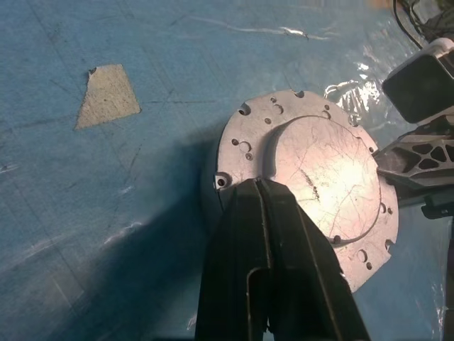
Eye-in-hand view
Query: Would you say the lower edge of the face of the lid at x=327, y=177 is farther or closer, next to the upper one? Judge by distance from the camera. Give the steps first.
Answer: Normal (right, down, forward): (0.43, -0.33, -0.84)
Result: closer
